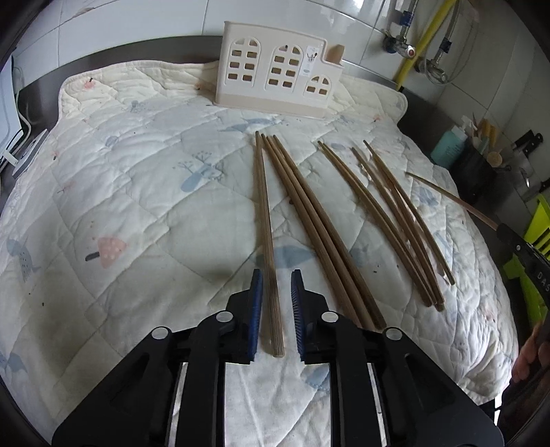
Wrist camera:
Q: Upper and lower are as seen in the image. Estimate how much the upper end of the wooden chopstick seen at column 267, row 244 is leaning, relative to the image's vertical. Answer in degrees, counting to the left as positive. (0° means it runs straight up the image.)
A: 6
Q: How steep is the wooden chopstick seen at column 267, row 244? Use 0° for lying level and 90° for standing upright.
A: 1 degree.
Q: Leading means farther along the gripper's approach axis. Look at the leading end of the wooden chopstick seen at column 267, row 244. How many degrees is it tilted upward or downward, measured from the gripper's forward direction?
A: Up by 39 degrees.
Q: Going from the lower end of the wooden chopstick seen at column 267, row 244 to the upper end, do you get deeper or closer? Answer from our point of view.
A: Deeper.
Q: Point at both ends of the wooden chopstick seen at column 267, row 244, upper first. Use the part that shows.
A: column 257, row 131 and column 280, row 357
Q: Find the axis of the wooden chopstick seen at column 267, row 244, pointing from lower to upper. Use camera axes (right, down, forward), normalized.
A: [-0.10, -0.81, 0.57]
